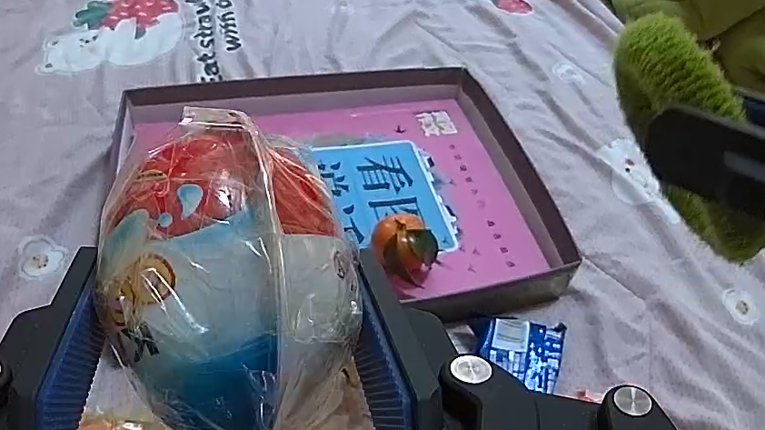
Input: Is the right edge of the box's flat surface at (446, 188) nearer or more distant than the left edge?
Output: more distant
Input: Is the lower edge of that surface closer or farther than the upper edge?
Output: closer
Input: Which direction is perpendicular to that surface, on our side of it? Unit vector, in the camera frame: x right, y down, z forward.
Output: [0.12, -0.66, -0.74]
